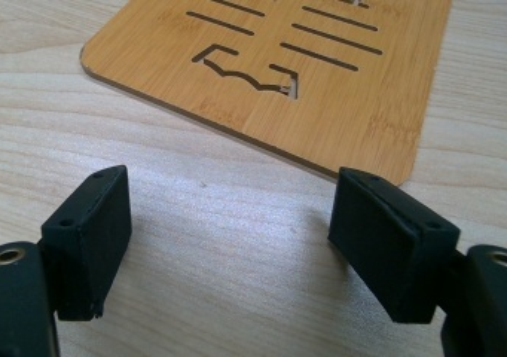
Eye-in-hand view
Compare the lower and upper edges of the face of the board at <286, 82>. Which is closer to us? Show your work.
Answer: Normal (right, down, forward): x=0.14, y=-0.47, z=-0.87
Result: Lower
